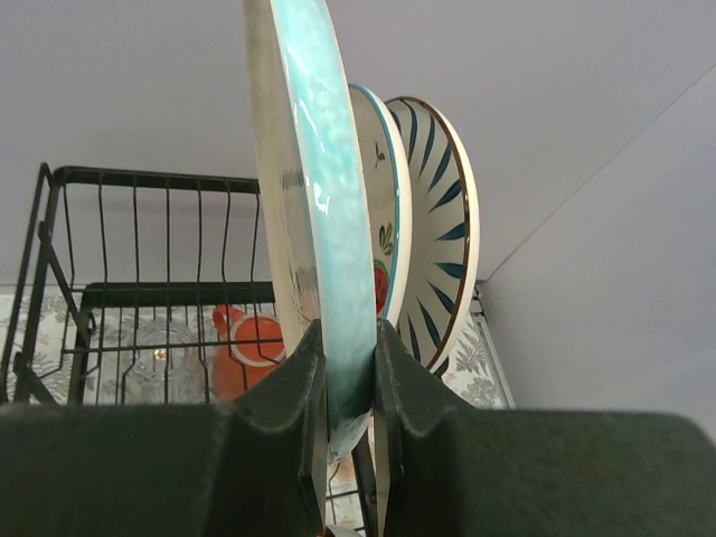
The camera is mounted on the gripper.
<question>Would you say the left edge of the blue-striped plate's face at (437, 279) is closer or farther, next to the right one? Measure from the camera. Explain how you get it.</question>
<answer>Normal (right, down, forward): x=-0.95, y=-0.09, z=-0.30
Result: Farther.</answer>
